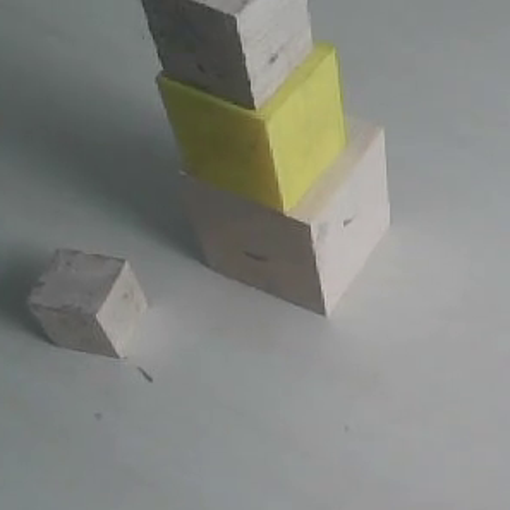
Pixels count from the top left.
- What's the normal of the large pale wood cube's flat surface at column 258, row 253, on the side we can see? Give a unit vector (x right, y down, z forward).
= (-0.55, 0.69, -0.47)
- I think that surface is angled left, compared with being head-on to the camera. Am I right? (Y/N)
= Y
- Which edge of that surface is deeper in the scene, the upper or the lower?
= the lower edge
